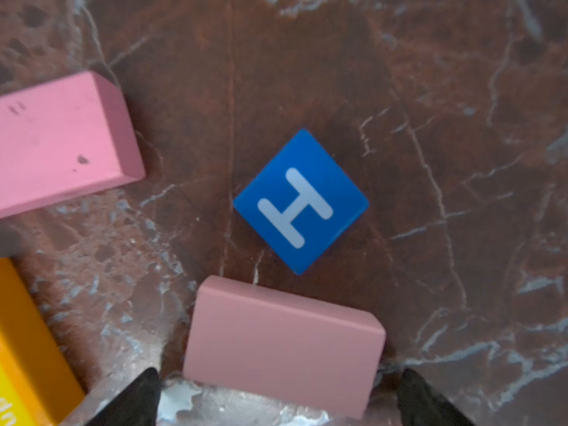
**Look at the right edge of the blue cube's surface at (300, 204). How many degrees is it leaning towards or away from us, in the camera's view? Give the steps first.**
Normal (right, down, forward): [0.01, 0.04, -1.00]
Result: Away by 4 deg

